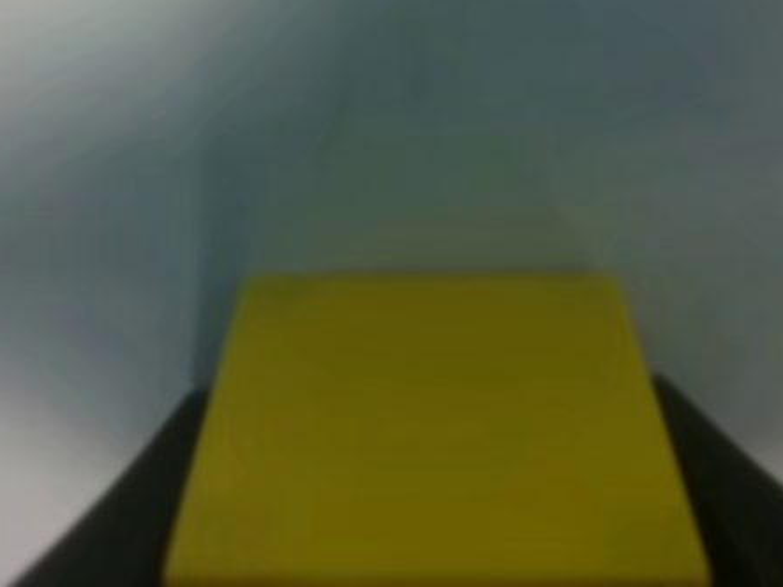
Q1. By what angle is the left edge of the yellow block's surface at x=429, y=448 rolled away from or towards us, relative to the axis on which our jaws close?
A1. 1 degree away.

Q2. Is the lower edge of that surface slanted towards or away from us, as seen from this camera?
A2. Towards.

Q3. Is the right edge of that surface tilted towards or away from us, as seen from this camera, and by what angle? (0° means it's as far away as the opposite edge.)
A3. 2 degrees away.

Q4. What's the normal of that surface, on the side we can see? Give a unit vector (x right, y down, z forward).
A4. x=0.01, y=-0.76, z=-0.65

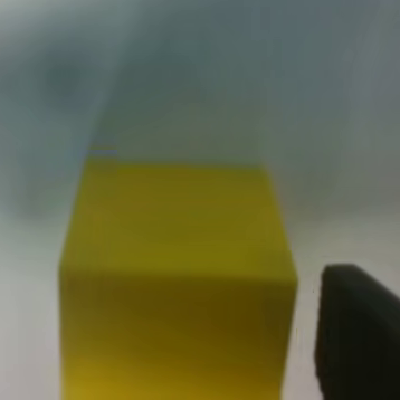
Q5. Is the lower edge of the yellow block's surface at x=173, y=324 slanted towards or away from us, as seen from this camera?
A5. Away.

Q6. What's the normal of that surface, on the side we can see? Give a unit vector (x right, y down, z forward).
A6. x=0.08, y=0.48, z=-0.87

